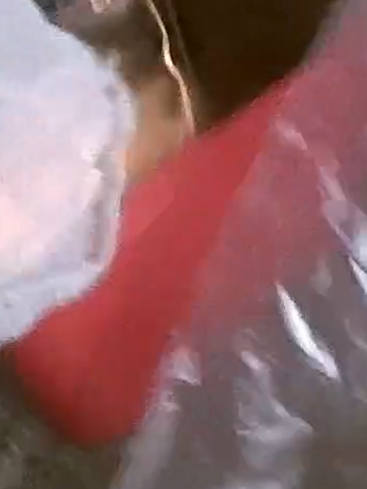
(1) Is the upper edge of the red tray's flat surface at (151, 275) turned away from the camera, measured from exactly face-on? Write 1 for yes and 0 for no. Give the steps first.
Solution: Normal (right, down, forward): x=0.56, y=0.32, z=-0.76
Result: 0
